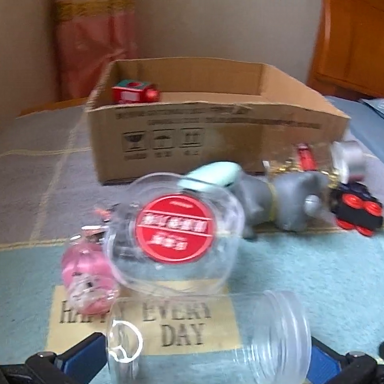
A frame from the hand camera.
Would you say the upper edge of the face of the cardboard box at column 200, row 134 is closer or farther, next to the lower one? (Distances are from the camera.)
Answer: Closer
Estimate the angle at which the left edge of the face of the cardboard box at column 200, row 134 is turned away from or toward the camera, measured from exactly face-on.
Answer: Toward by 12 degrees
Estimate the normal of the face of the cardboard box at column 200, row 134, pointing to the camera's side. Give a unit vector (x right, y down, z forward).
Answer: x=0.17, y=0.59, z=-0.79
